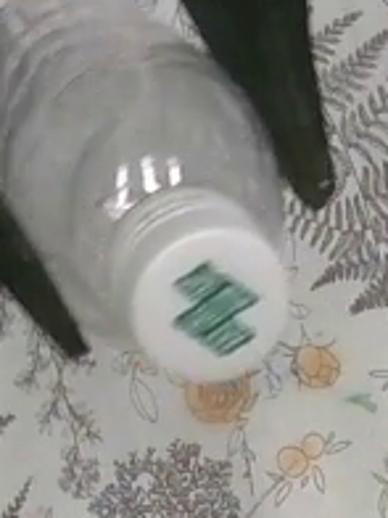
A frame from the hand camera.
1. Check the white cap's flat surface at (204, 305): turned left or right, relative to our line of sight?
right
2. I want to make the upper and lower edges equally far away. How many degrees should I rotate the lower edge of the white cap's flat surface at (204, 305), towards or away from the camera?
turn it 20 degrees towards the camera
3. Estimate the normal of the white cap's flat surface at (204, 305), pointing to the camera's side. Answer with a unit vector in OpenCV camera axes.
[0.19, 0.30, -0.93]
